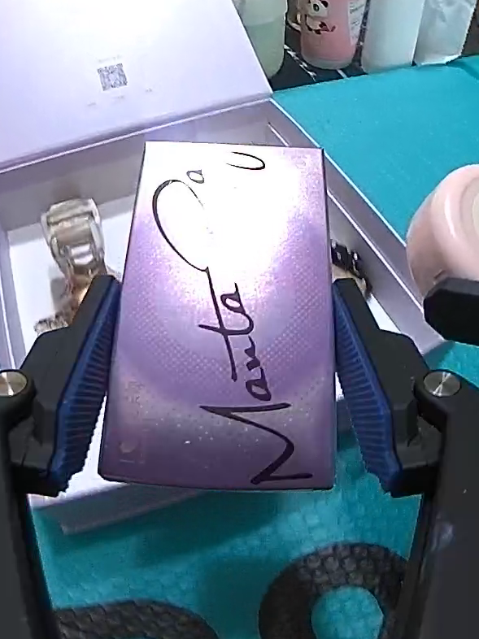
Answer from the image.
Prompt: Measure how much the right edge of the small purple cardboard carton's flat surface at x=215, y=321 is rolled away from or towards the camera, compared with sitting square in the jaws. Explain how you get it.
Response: Normal (right, down, forward): x=0.07, y=-0.28, z=-0.96
Line between the fingertips: x=1.00, y=0.00, z=0.06
Result: 1° away from the camera

